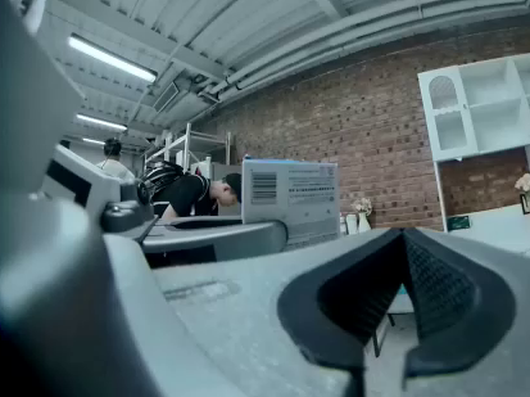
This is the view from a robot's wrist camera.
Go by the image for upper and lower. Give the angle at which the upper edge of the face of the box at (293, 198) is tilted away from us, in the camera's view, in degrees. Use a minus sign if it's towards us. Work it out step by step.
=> Normal (right, down, forward): (0.13, 0.20, -0.97)
Result: -12
